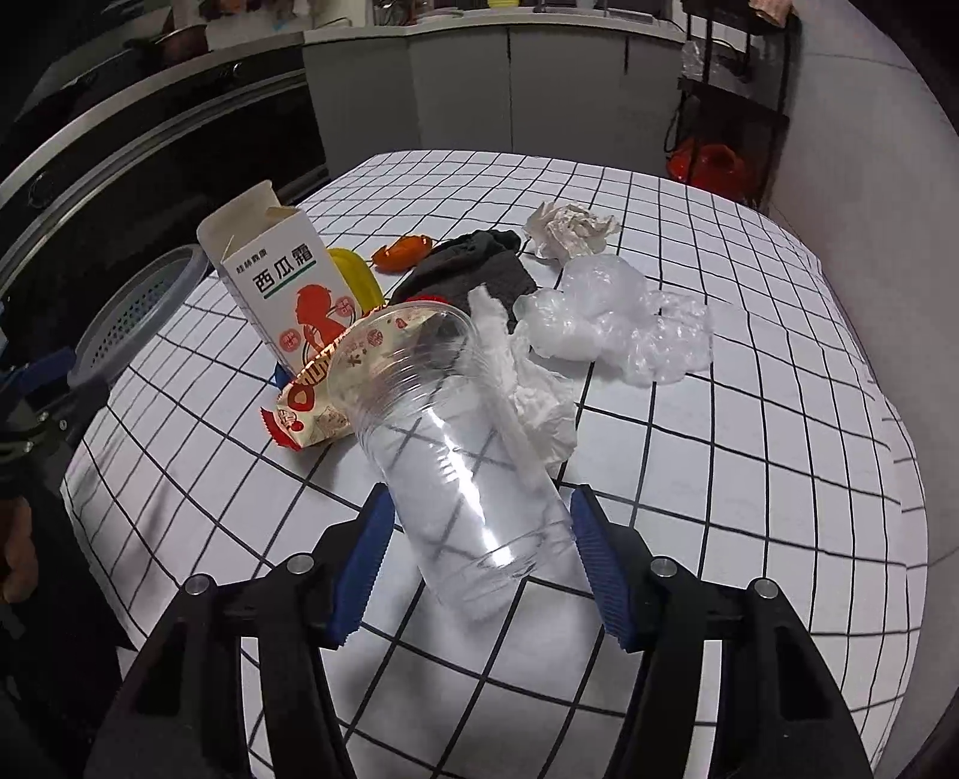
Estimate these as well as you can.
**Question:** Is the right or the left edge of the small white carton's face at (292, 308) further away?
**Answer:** The right edge.

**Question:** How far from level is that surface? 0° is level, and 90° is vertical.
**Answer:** 83°.

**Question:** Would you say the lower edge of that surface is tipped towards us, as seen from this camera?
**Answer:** No.

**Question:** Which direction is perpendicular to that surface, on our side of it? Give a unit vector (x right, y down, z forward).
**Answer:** (0.68, 0.45, -0.58)

